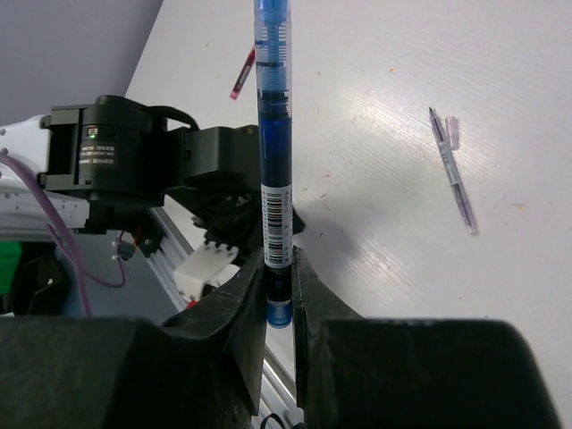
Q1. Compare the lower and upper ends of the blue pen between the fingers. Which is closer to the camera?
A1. The upper end.

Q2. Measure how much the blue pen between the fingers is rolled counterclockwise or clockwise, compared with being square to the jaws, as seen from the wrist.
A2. 0°.

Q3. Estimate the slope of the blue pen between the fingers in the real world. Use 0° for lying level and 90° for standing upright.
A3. 27°.

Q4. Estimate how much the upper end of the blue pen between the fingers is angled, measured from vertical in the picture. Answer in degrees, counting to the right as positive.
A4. -1

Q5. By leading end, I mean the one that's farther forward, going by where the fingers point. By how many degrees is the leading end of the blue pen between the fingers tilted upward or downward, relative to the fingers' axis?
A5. 68° upward.

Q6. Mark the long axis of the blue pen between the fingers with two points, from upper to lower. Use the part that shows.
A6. (272, 0) and (280, 327)

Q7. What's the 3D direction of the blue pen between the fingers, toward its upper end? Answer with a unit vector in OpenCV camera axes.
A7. [-0.01, -0.88, -0.47]

